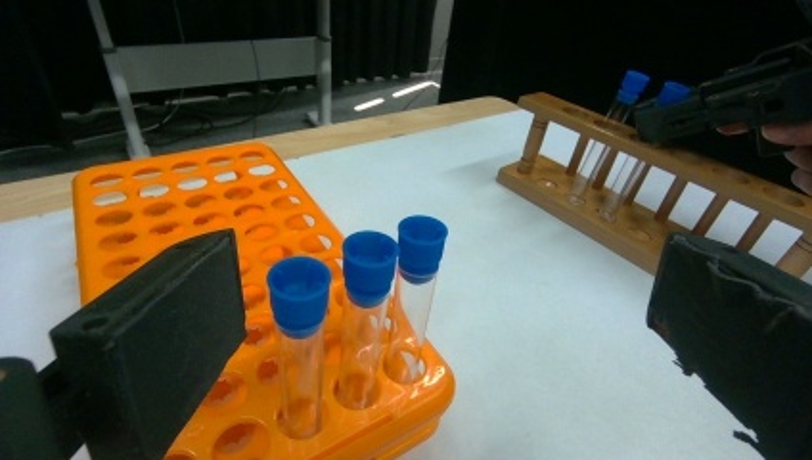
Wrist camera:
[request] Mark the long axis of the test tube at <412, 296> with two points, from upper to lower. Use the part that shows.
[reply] <424, 215> and <400, 382>
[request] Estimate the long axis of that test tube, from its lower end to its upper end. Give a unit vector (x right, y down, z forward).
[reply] (0.10, -0.82, -0.56)
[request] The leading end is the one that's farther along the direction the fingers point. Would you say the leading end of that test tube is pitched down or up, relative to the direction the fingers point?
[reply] Down
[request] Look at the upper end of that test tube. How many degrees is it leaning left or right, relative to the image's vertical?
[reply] Right by 8 deg
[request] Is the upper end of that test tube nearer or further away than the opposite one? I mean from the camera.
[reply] Nearer
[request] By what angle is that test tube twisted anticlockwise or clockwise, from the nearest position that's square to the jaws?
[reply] Clockwise by 6 deg
